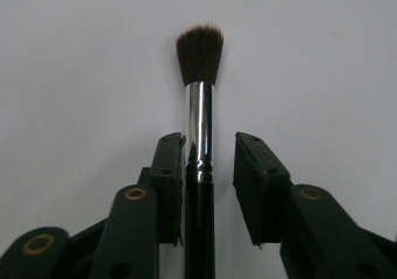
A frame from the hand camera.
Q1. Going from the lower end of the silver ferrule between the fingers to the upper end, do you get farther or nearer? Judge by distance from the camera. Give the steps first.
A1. Ends: upper (x=199, y=81); lower (x=199, y=182)
Axis, lower to upper (right, down, forward): [0.00, -0.95, 0.33]
Result: farther

